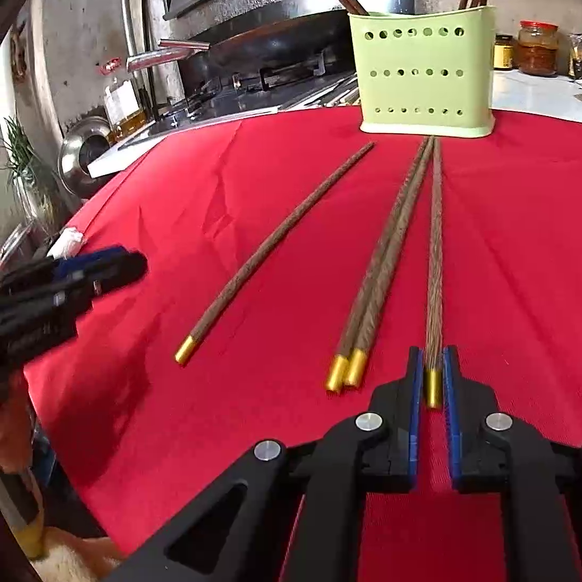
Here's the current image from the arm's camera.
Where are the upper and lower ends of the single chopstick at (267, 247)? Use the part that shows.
(372, 142) and (177, 363)
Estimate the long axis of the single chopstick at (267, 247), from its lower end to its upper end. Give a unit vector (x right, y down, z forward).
[0.54, -0.71, 0.45]
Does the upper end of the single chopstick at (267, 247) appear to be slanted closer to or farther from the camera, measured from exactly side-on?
farther from the camera
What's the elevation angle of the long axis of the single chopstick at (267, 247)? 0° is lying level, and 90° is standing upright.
1°
